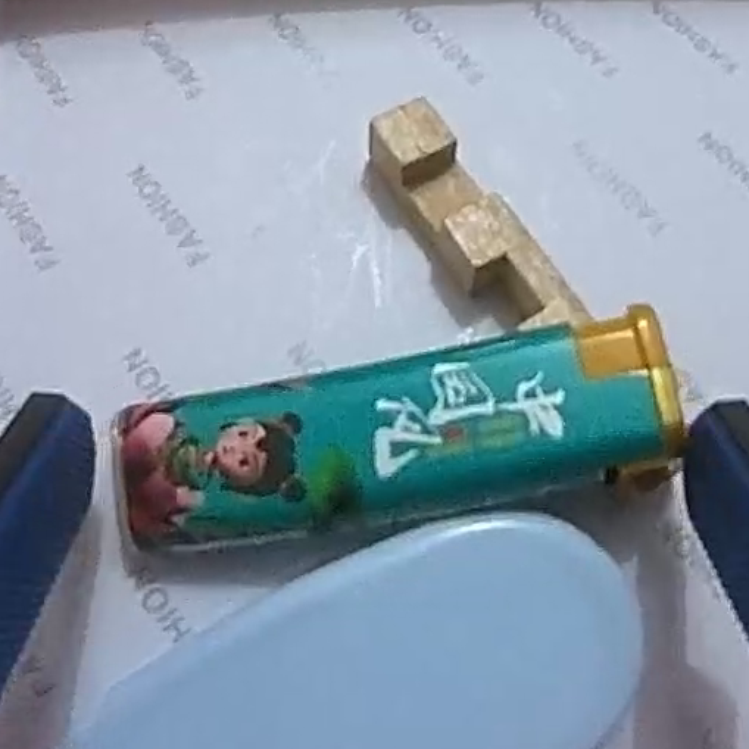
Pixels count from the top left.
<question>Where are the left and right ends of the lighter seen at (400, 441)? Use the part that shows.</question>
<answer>(118, 487) and (677, 378)</answer>
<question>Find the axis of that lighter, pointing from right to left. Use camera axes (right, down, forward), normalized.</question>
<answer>x=-0.98, y=0.20, z=0.08</answer>
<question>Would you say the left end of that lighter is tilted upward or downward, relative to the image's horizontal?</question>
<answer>Downward.</answer>
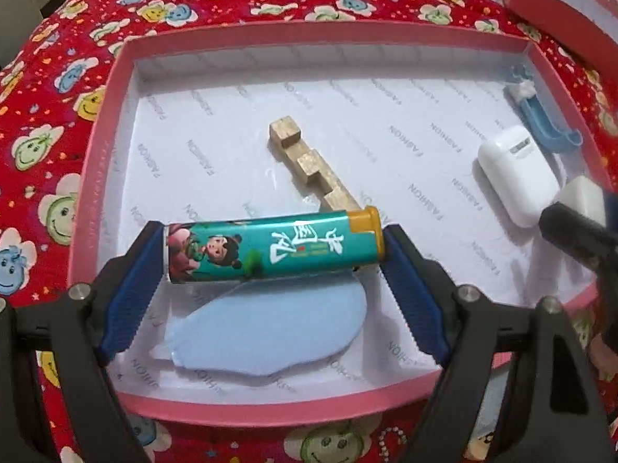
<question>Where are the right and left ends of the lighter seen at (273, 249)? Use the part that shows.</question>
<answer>(382, 234) and (164, 255)</answer>
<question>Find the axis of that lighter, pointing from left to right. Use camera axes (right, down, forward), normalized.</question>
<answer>x=0.98, y=-0.11, z=0.15</answer>
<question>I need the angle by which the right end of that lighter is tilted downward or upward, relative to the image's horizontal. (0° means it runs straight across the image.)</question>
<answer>6 deg upward.</answer>
